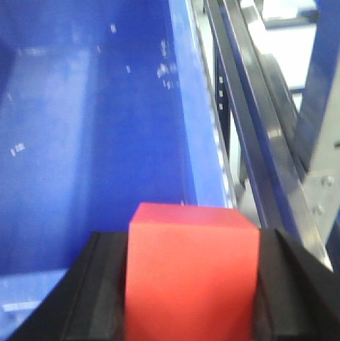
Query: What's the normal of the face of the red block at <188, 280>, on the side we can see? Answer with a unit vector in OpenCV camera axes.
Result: [0.07, 0.06, -1.00]
